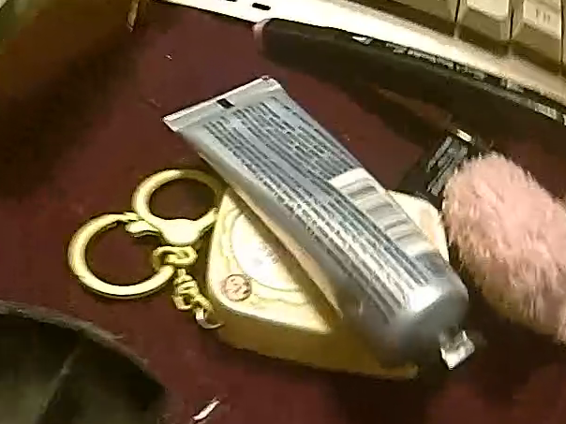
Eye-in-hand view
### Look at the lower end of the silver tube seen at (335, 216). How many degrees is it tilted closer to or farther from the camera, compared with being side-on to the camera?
closer by 42°

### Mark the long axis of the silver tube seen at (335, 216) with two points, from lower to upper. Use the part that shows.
(455, 367) and (196, 80)

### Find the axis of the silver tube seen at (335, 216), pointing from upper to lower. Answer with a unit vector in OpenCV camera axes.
(0.50, 0.56, -0.66)

